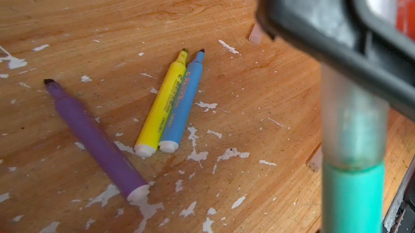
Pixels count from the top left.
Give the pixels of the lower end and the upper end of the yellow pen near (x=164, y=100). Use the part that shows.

(x=141, y=156) and (x=185, y=48)

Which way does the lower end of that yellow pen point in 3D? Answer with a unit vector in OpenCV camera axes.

(-0.21, 0.84, -0.49)

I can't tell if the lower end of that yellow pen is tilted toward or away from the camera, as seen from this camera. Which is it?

toward

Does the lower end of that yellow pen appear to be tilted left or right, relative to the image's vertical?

left

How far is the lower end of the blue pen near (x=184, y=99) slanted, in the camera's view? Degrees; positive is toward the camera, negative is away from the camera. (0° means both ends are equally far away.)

33

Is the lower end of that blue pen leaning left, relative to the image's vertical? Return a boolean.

true

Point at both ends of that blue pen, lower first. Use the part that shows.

(x=166, y=152) and (x=202, y=49)

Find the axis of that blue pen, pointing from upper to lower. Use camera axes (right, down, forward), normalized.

(-0.21, 0.84, -0.50)

